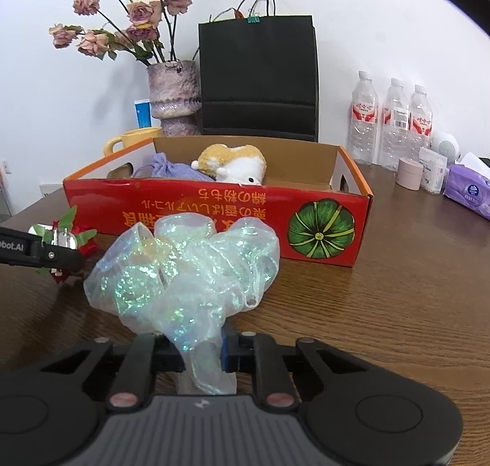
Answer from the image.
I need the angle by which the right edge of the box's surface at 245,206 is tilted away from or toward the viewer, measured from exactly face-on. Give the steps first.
Normal (right, down, forward): x=-0.22, y=0.53, z=-0.82
Result: Toward the viewer by 14 degrees
